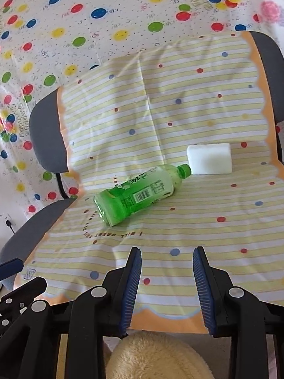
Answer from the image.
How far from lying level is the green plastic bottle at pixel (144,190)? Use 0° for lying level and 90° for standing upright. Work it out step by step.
Ends: right (189,167); left (99,214)
Axis, left to right (right, down, forward): [0.84, -0.43, 0.33]
Up: [-0.33, -0.83, -0.45]
Result: 4°
